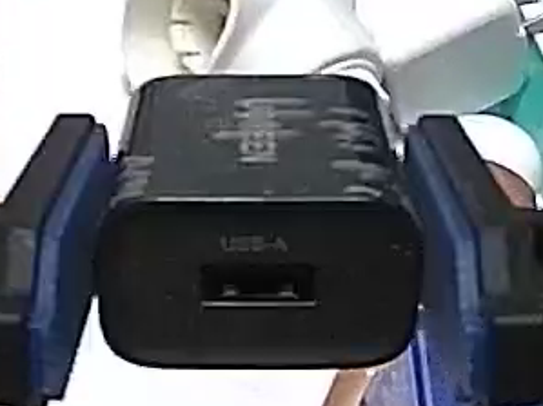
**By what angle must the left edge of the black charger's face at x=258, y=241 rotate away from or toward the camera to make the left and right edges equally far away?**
0 degrees.

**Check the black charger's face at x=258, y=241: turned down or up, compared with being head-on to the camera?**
Down.

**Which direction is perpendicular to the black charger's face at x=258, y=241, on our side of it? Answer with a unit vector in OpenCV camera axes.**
(0.01, 0.38, -0.92)

